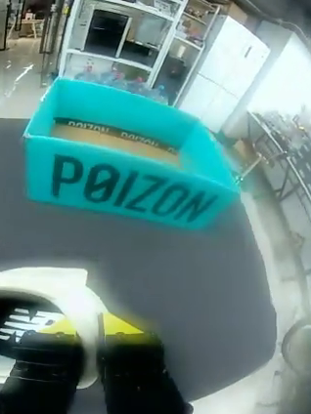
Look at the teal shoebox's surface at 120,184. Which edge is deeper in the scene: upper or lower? lower
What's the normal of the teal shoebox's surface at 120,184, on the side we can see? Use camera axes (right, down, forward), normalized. [0.11, 0.79, -0.60]
